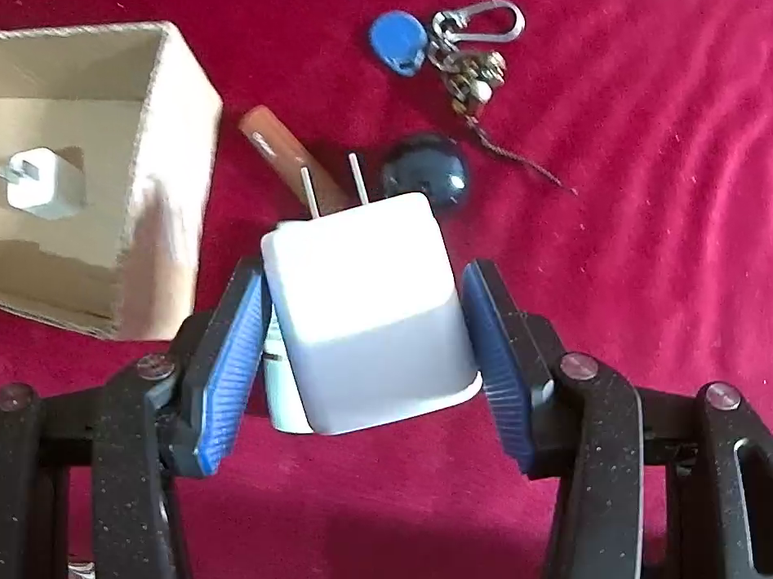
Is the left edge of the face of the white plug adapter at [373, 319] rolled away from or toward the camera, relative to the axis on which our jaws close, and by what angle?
1° away
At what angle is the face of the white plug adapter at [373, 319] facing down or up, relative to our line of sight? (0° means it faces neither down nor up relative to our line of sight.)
0°
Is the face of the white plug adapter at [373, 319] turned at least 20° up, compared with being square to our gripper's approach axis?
Yes
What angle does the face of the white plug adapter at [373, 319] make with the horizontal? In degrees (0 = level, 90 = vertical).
3°
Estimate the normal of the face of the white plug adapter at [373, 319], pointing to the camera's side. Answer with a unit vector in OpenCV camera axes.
x=0.02, y=-0.06, z=-1.00
